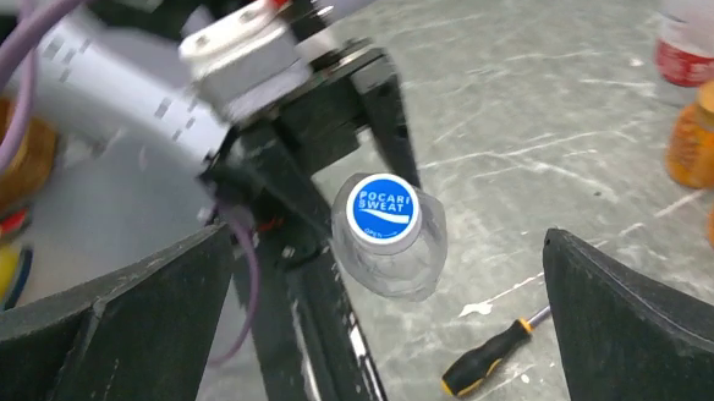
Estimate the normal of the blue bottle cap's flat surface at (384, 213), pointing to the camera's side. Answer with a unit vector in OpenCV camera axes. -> [-0.12, -0.21, -0.97]
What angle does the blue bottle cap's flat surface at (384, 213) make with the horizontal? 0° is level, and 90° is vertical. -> 20 degrees
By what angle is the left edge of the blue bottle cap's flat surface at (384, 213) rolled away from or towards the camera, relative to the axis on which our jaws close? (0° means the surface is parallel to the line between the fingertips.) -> Away from the camera by 1 degree
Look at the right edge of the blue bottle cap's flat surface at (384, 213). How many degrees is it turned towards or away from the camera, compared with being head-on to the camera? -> Towards the camera by 4 degrees
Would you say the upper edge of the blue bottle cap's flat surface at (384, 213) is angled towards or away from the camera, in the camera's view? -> Away from the camera
